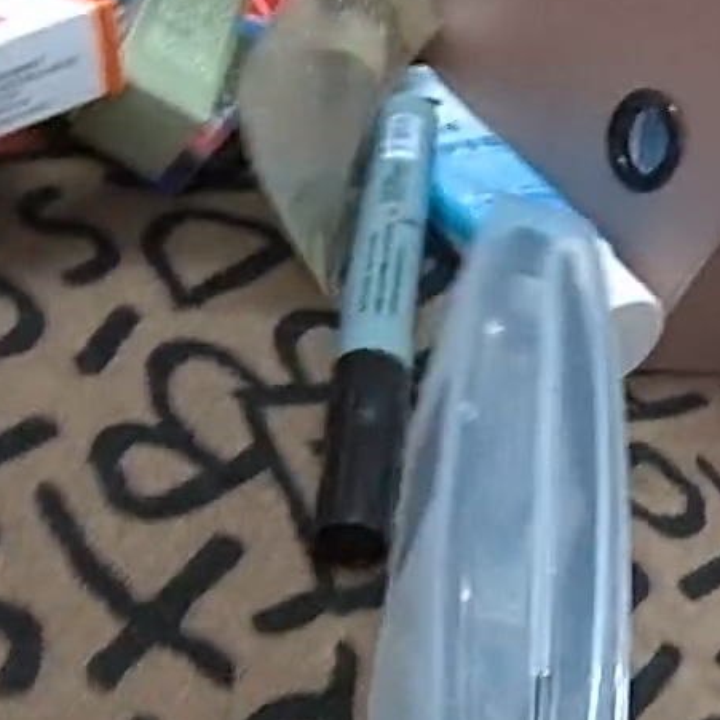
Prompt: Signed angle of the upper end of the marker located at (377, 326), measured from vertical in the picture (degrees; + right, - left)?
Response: 7

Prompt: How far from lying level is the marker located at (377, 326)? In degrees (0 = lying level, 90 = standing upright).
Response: 9°.

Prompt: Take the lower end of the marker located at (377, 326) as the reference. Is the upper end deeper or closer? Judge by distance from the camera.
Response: Deeper.

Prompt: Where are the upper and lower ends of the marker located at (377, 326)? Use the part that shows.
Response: (409, 89) and (349, 564)

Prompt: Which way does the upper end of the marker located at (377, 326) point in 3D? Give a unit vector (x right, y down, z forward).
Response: [0.09, -0.71, 0.70]

